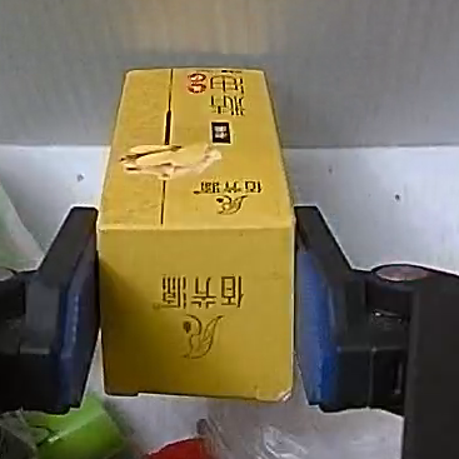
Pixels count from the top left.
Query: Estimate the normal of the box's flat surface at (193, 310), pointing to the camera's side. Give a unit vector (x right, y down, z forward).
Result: x=-0.01, y=0.31, z=-0.95
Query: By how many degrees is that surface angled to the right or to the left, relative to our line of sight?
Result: To the left by 3 deg.
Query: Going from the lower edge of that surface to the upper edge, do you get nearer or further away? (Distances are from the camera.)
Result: Nearer.
